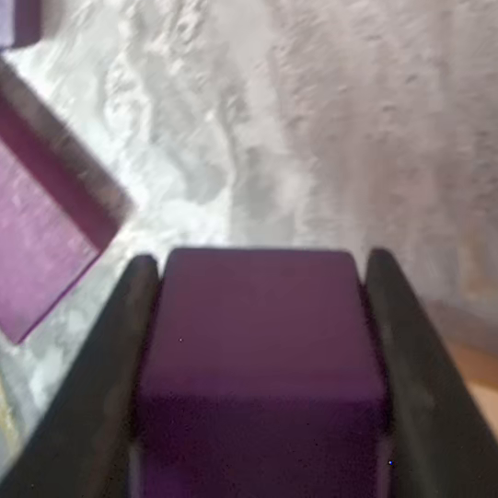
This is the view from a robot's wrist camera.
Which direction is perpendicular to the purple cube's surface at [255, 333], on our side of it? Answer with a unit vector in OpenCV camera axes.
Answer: (0.00, -0.85, -0.53)
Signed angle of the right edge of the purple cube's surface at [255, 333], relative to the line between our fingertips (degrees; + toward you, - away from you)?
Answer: 0
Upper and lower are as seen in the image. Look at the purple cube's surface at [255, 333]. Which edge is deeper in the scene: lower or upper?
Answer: the upper edge
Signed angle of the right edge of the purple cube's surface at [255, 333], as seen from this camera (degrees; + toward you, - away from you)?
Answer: 0
